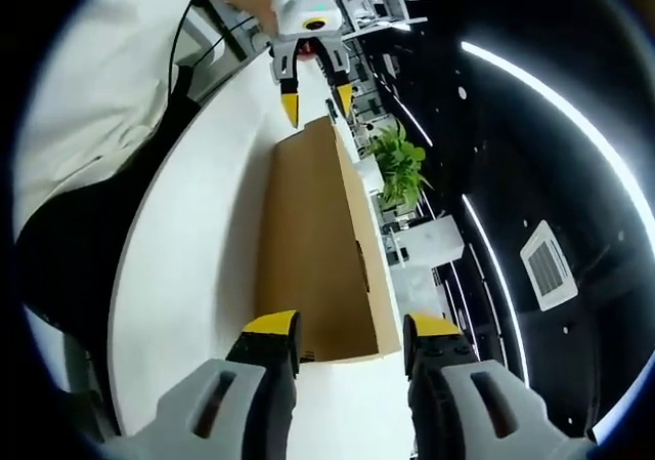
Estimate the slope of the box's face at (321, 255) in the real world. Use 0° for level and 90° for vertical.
88°
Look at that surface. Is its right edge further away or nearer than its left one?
nearer
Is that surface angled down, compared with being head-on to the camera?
no
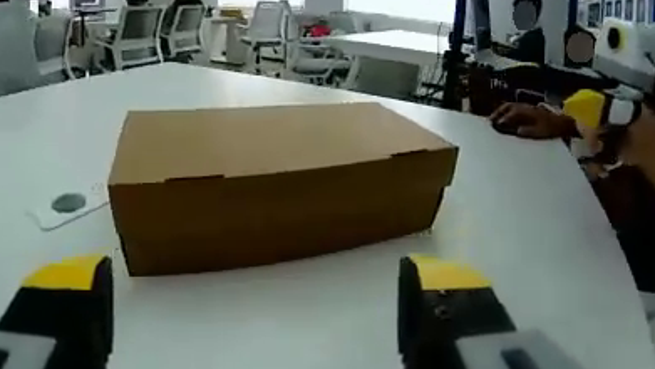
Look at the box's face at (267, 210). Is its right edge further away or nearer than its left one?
further away
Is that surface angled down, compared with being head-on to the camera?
yes
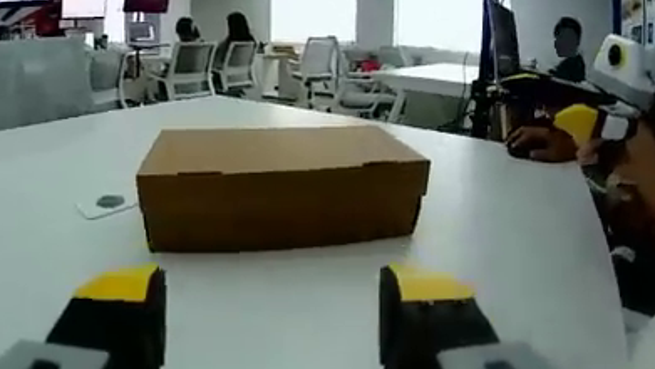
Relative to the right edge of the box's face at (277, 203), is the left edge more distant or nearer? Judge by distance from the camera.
nearer
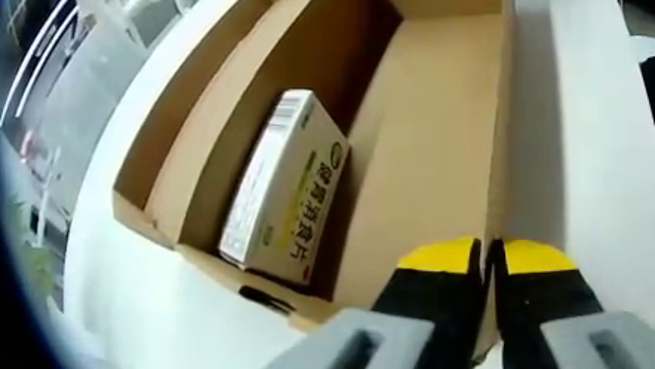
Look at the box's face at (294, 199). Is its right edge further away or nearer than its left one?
further away
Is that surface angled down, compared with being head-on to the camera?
yes
